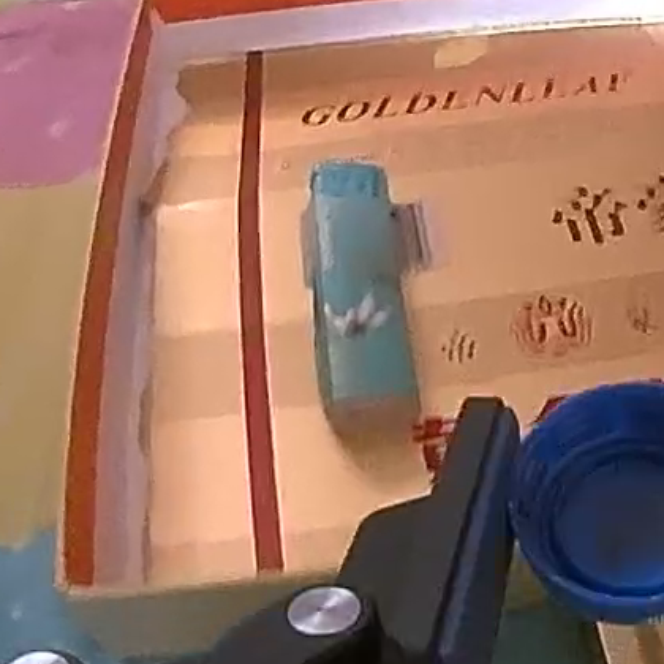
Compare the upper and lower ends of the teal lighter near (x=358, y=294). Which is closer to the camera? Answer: the lower end
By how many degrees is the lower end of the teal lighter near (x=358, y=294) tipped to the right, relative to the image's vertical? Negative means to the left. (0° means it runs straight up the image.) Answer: 5
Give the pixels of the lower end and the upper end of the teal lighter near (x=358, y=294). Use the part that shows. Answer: (x=373, y=429) and (x=347, y=158)
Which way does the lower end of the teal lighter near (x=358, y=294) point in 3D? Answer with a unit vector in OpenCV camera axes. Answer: [0.06, 0.79, -0.61]
